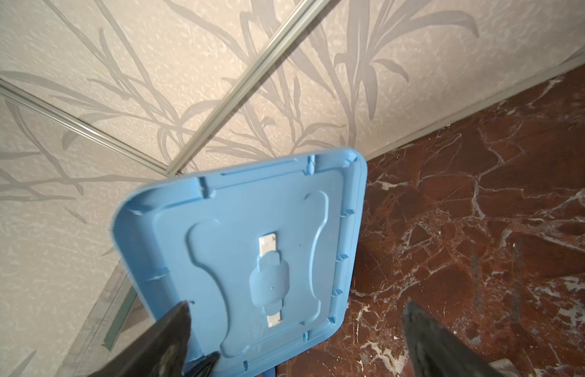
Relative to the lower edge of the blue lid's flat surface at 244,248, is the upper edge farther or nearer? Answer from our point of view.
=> Nearer.
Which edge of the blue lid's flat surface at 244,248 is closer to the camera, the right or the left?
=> The left edge.
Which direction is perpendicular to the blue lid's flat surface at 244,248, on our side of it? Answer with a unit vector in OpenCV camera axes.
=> [0.38, 0.46, -0.80]
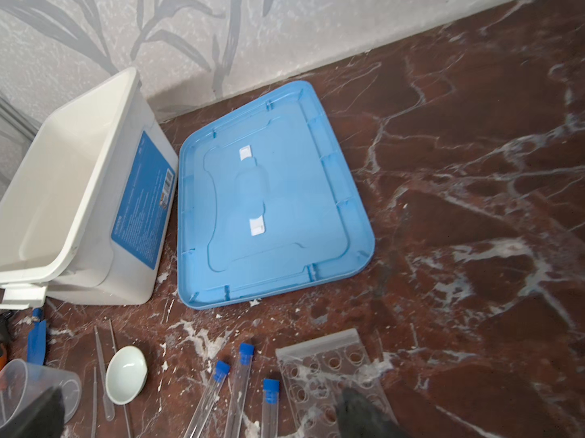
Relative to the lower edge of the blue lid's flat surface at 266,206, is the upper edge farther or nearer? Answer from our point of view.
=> Farther.
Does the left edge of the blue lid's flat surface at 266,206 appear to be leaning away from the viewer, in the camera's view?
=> Yes.
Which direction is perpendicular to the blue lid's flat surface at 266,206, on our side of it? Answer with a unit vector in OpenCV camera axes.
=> [-0.22, -0.52, -0.83]
